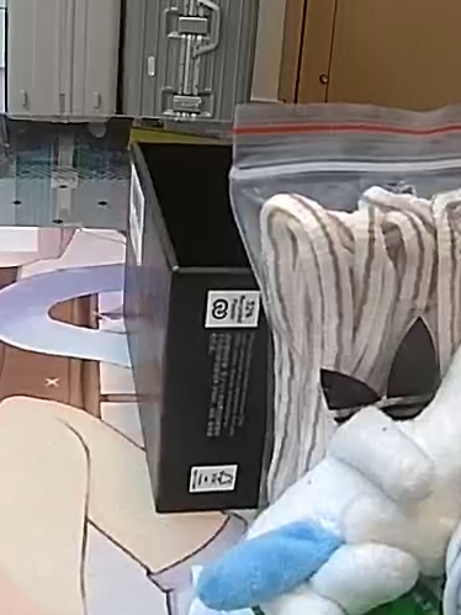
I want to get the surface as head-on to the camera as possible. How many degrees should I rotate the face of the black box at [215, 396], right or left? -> Turn it left by 11 degrees
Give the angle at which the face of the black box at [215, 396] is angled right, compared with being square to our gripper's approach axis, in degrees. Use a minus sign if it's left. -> 7
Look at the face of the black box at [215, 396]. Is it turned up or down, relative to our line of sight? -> Down
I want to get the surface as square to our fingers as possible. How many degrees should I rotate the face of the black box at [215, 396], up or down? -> Turn it up by 11 degrees
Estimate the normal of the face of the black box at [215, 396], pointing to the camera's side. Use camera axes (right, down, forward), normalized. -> x=0.18, y=0.46, z=-0.87
